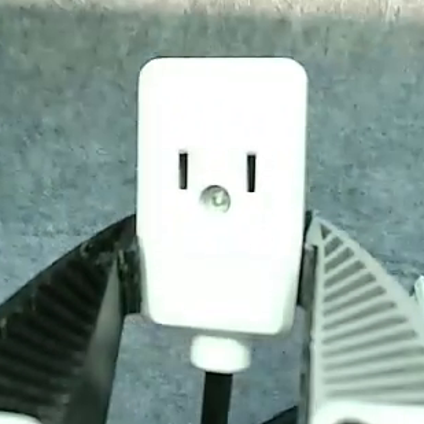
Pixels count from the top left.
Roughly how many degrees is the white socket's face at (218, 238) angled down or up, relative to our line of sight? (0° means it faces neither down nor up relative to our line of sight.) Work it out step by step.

Normal (right, down, forward): (-0.14, 0.03, -0.99)
Result: 4° down.

